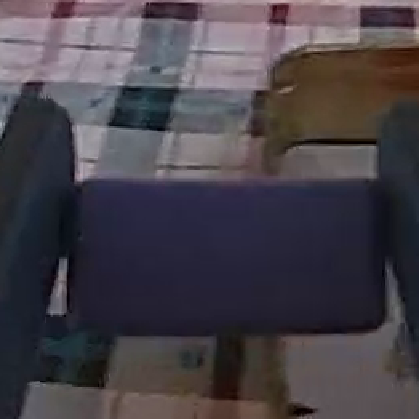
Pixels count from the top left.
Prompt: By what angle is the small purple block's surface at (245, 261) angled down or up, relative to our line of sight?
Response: down by 9°

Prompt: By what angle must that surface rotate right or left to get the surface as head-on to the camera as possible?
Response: turn it left by 4°

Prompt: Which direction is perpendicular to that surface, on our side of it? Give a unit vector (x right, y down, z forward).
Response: (0.03, 0.10, -0.99)

